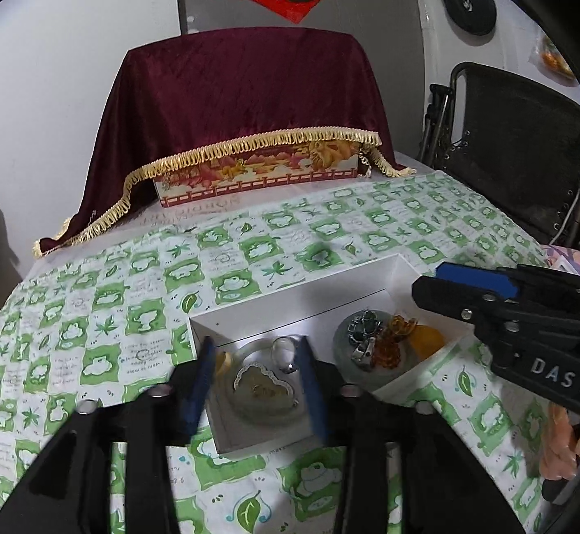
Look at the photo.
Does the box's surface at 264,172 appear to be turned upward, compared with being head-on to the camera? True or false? False.
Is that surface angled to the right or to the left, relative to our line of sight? Right.
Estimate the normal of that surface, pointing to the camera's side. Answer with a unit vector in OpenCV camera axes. (0.29, 0.65, -0.70)
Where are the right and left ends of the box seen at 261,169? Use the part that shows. 368,158 and 157,193
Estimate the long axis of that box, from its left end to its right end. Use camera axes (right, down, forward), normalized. (0.96, -0.22, 0.20)
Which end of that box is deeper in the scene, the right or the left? Right.
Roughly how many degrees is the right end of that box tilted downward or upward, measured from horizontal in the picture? 10° up.
